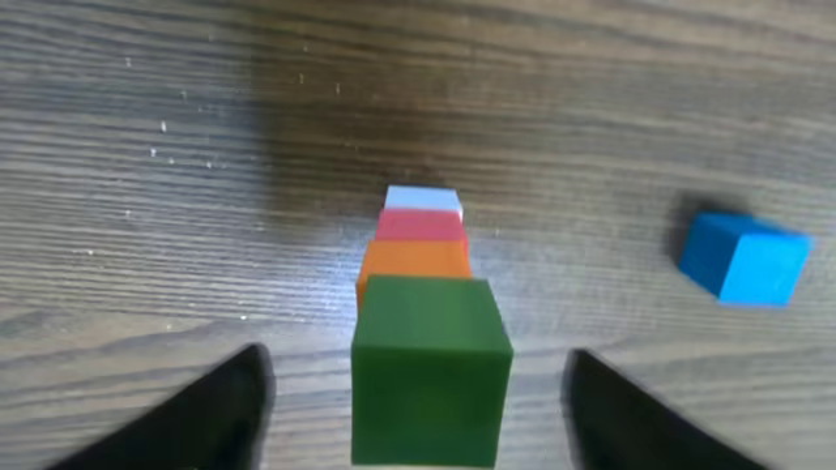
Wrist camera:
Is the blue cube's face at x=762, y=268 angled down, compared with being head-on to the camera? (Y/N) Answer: Y
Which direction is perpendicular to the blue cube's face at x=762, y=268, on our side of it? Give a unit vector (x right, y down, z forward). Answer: (-0.01, 0.32, -0.95)
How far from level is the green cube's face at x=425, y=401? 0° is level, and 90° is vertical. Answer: 2 degrees.
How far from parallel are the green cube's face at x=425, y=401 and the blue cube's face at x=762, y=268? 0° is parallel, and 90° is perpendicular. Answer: 1 degree.
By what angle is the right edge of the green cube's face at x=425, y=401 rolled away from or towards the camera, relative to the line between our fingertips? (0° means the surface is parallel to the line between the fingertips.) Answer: 0 degrees.
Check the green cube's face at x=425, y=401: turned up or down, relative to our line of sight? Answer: Down.
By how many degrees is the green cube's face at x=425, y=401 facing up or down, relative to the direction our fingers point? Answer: 10 degrees up.
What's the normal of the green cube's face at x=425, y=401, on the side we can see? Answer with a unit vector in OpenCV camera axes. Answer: (-0.01, 0.30, -0.95)
